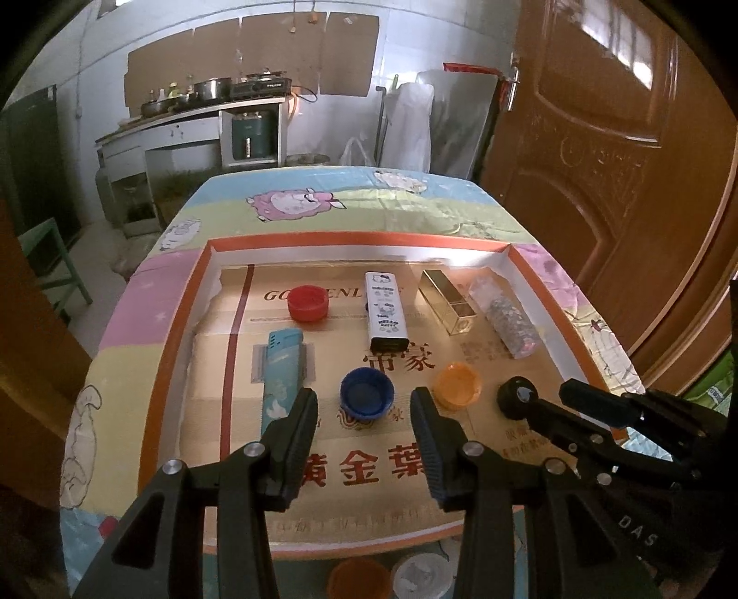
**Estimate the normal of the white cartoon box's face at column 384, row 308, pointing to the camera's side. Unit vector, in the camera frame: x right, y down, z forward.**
[0.12, -0.78, -0.61]

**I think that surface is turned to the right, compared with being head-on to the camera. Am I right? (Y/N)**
Y

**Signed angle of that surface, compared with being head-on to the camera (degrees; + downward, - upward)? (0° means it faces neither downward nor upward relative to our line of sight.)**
-50

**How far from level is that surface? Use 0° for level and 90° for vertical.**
5°

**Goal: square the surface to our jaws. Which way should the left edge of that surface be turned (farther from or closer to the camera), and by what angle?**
turn it farther from the camera by 6°

